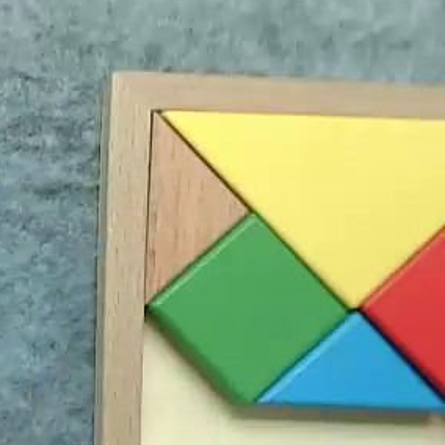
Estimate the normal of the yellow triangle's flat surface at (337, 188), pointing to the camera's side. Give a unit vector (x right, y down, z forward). x=0.35, y=-0.19, z=-0.92
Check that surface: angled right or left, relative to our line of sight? Right
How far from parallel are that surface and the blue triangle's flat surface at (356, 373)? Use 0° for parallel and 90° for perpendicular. 3°
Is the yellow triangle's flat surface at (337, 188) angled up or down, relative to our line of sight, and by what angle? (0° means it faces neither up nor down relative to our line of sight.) Up by 14°
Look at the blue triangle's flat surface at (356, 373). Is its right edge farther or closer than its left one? Farther
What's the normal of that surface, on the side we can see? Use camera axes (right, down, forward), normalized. x=0.36, y=-0.14, z=-0.92
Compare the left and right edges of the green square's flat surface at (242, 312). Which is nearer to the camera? Left
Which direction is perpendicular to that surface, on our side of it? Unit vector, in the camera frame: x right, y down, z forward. x=0.34, y=-0.17, z=-0.92
